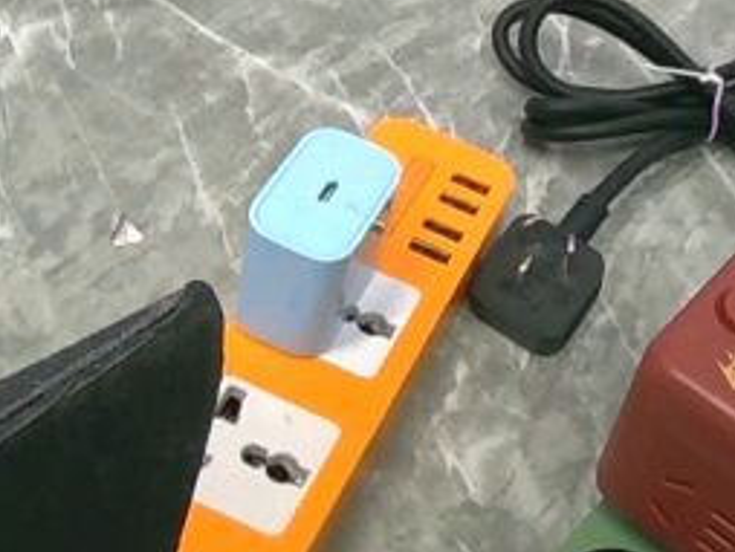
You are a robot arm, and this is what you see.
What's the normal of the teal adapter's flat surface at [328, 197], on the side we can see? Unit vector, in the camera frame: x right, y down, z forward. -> x=0.12, y=-0.60, z=-0.79
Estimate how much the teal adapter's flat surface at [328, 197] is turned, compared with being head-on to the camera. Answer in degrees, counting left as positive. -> -8
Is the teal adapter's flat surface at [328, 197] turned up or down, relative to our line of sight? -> up
